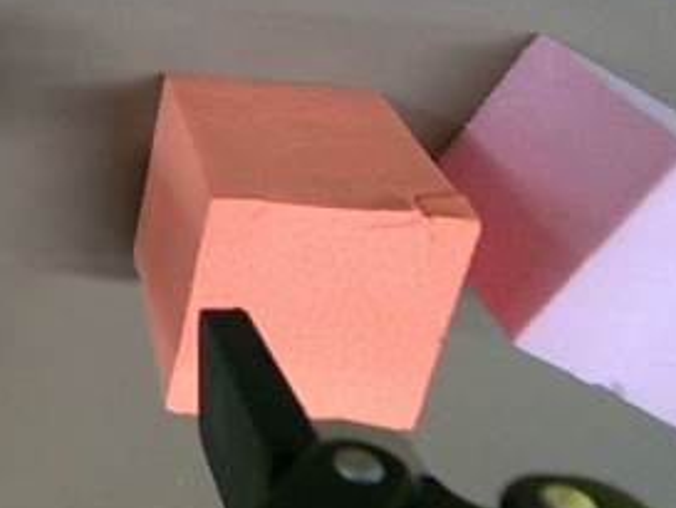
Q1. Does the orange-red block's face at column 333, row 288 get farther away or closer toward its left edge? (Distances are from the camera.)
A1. closer

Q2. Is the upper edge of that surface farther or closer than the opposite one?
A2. closer

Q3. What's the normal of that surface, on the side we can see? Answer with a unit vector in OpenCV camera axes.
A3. (0.29, 0.57, -0.77)

